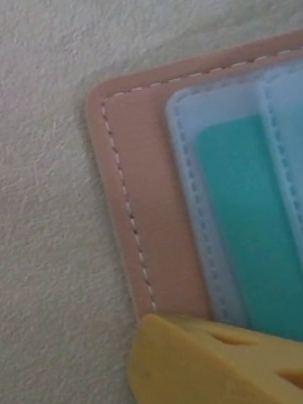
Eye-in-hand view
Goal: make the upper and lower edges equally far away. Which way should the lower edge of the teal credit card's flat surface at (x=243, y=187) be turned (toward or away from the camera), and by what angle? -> Turn it 1° away from the camera
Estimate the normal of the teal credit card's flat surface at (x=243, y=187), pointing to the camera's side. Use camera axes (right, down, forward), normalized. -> x=-0.05, y=0.00, z=-1.00
